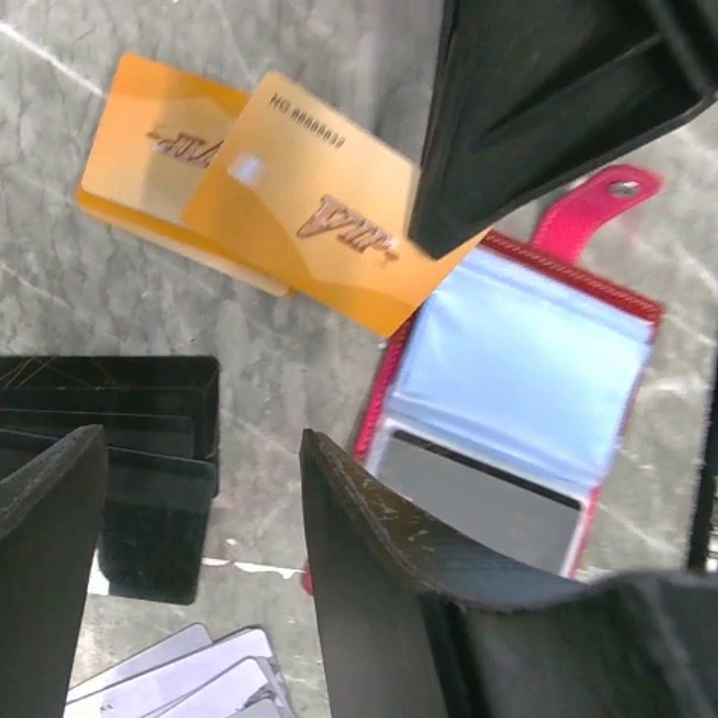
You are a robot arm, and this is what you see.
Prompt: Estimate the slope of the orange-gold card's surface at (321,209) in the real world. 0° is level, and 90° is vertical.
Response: 40 degrees

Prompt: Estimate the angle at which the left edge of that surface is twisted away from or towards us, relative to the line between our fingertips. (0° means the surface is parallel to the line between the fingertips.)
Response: 3 degrees away from us

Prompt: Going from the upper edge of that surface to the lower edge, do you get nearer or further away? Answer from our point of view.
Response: Further away

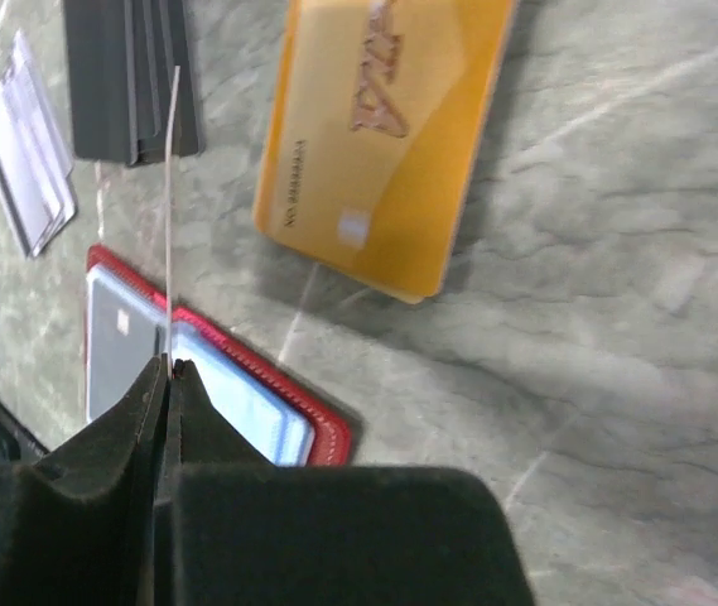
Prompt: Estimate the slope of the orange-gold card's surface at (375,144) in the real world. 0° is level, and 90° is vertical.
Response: 1 degree

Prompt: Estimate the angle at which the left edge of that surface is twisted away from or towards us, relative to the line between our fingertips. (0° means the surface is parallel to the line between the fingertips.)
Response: 51 degrees away from us

